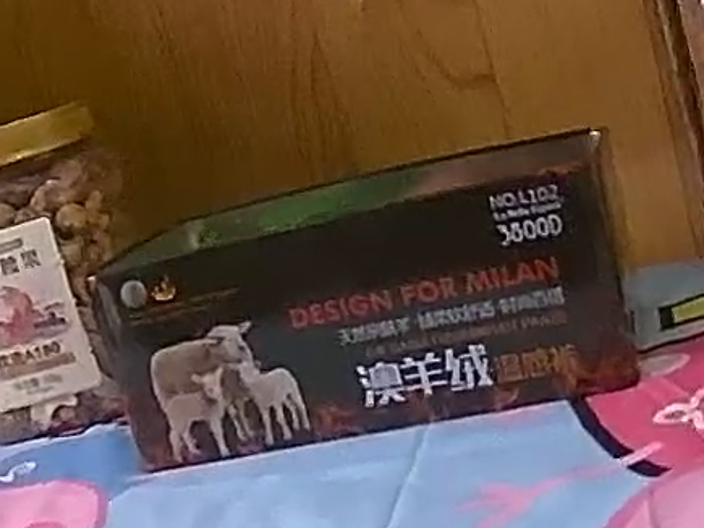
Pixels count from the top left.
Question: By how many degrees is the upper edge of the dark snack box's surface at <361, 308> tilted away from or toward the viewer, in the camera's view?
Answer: 16 degrees toward

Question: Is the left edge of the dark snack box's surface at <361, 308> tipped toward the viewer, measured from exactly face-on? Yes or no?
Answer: no

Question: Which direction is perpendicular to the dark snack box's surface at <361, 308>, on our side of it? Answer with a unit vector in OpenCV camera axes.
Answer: [-0.23, 0.23, -0.95]

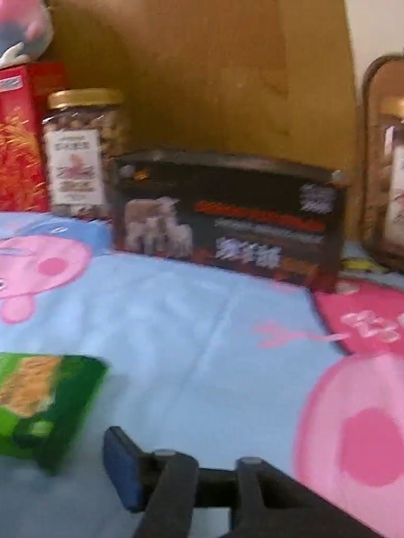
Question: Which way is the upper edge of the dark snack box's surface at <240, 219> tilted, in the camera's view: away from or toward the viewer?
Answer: toward

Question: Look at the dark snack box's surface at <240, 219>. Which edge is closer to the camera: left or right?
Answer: right

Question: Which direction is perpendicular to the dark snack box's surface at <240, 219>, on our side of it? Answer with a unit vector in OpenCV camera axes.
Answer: [-0.28, 0.33, -0.90]

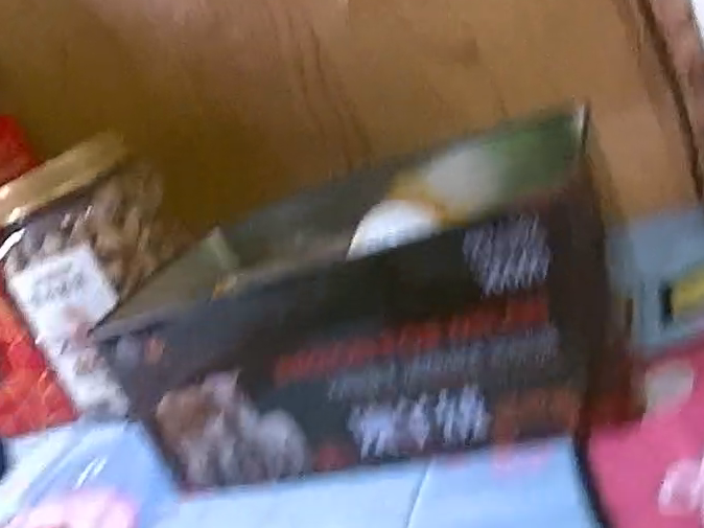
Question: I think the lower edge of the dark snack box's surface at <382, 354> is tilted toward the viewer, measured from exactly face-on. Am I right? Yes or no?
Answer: no

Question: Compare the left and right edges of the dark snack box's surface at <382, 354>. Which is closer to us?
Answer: right

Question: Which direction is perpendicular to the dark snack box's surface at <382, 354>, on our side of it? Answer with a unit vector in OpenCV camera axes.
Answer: [-0.30, 0.38, -0.87]

